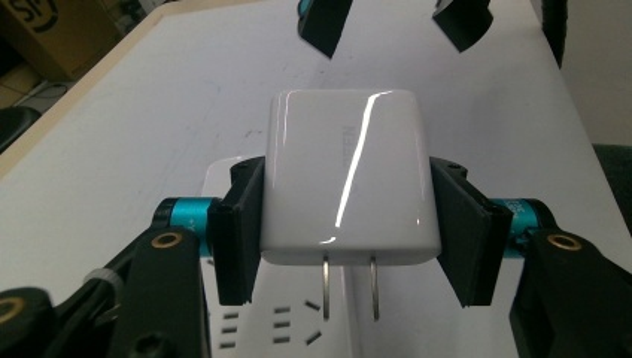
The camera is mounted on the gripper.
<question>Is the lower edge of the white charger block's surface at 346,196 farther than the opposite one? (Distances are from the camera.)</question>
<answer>No.</answer>
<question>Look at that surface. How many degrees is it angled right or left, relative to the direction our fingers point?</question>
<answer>Left by 2 degrees.</answer>
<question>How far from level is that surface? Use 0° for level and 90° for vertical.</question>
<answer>25 degrees.</answer>
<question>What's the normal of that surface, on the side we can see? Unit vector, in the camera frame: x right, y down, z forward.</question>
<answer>[-0.03, -0.30, -0.95]</answer>
